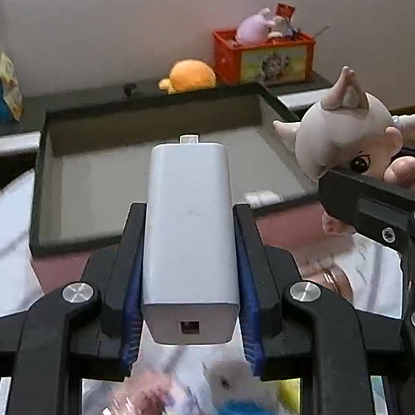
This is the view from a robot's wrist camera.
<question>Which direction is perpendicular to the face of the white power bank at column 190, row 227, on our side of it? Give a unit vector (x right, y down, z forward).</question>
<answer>x=0.01, y=-0.58, z=-0.81</answer>
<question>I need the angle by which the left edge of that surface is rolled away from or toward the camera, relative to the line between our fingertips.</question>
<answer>2° away from the camera.</answer>
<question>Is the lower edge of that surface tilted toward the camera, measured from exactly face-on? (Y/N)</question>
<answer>Y</answer>
